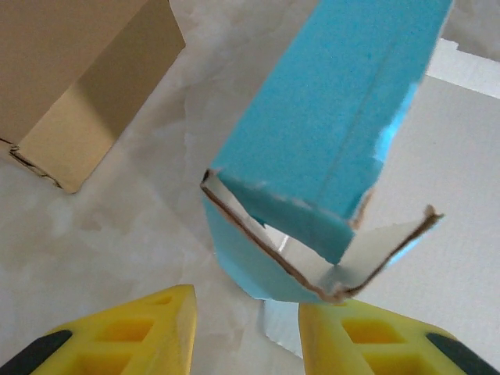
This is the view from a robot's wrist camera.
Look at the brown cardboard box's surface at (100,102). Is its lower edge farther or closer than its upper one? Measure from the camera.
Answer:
farther
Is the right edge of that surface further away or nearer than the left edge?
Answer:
further away
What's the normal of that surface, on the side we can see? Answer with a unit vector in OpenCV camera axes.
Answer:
x=0.89, y=0.31, z=-0.33
